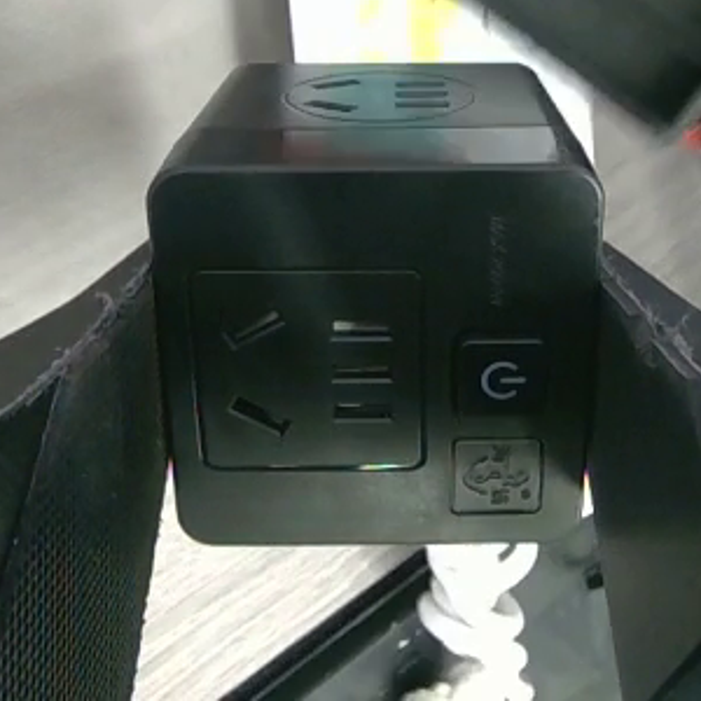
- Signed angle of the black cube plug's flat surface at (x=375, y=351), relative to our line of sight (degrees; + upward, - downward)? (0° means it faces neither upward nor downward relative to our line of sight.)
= -27
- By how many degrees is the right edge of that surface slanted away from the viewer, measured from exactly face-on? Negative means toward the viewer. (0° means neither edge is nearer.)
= 0
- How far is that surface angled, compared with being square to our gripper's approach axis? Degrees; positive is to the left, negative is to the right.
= -1
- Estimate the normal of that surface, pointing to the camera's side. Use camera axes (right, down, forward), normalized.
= [-0.03, 0.45, -0.89]
